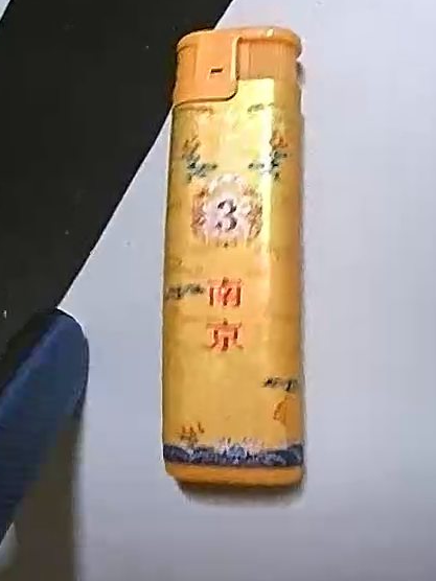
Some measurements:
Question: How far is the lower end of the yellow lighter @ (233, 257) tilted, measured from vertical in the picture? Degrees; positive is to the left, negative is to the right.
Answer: -1

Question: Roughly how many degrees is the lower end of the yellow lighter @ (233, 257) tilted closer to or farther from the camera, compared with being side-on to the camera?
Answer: 9 degrees closer

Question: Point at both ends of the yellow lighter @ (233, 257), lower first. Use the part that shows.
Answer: (243, 487) and (235, 26)

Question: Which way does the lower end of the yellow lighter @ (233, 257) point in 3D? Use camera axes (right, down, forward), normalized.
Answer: x=0.01, y=1.00, z=-0.09

